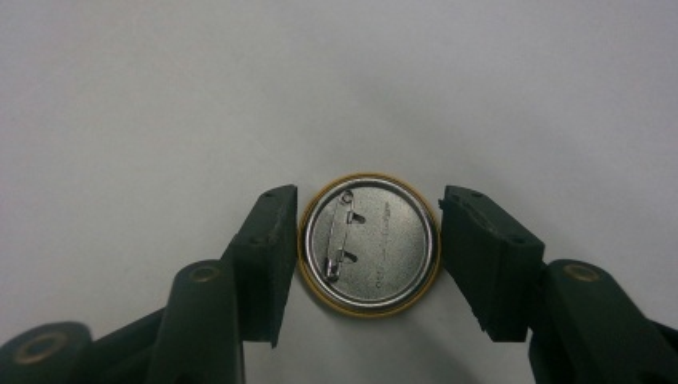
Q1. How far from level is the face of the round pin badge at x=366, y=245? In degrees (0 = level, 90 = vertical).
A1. 2°

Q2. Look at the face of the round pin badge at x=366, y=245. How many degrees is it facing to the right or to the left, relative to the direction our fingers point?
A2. 3° left

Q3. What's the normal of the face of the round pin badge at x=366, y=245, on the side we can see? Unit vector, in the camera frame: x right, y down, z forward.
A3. [-0.03, -0.23, -0.97]

